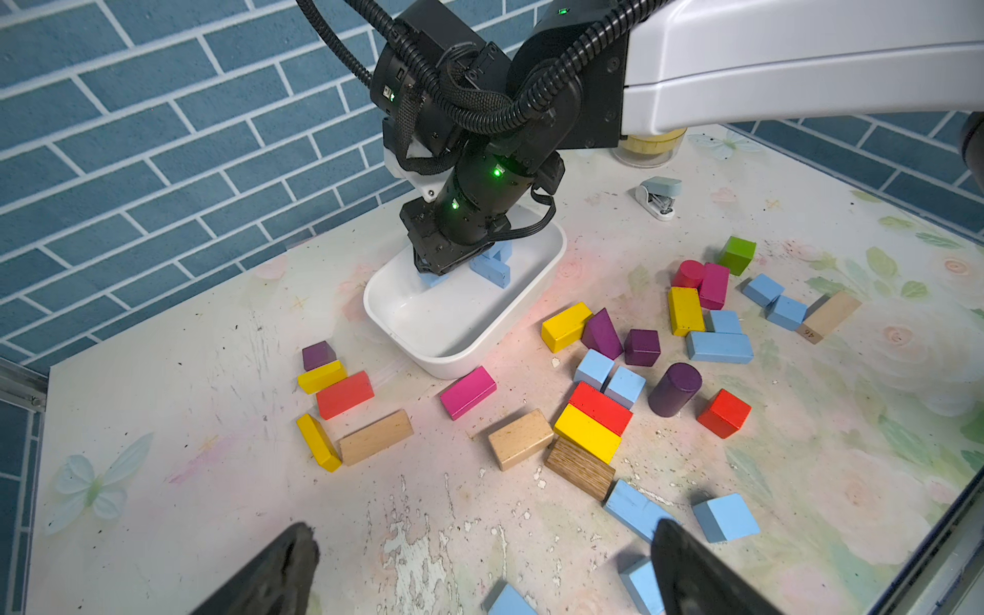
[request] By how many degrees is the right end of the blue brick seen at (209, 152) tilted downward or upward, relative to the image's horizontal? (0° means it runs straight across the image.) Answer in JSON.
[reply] {"direction": "up", "degrees": 22}
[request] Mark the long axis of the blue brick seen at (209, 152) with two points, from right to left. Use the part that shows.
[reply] (253, 134) and (160, 171)
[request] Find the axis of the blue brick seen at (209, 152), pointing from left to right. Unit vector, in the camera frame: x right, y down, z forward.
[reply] x=0.79, y=-0.50, z=0.35
